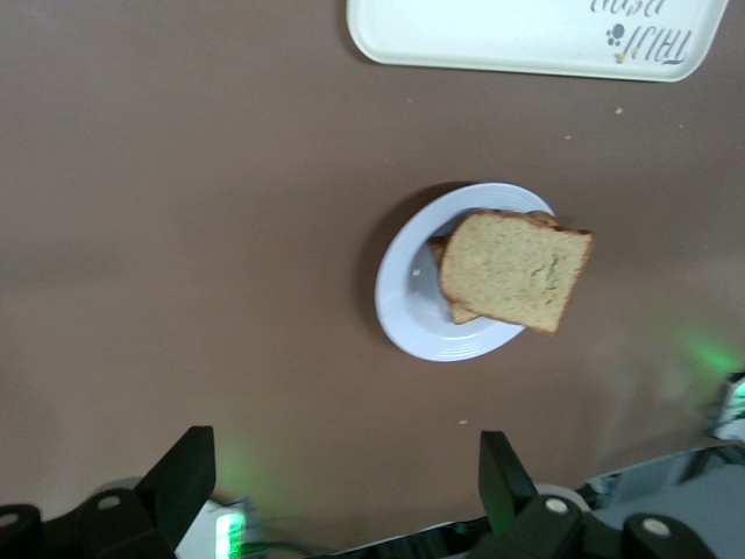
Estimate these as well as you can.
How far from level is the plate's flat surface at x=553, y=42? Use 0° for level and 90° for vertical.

1 degree

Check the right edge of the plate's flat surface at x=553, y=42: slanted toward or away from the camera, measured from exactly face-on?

away from the camera

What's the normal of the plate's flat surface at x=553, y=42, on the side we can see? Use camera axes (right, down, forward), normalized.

x=0.25, y=0.47, z=-0.85

